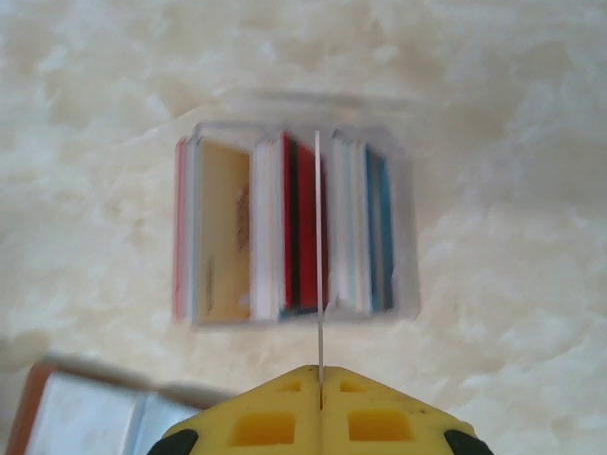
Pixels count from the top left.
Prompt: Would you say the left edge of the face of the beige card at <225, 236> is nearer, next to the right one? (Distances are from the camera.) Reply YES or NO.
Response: YES

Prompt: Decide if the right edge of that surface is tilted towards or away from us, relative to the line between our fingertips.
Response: Away

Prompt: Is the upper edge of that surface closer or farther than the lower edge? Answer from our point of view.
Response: Farther

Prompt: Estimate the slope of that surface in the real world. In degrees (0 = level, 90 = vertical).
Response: 57 degrees

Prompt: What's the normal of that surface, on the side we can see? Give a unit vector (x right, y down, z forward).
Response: (0.77, -0.14, -0.62)

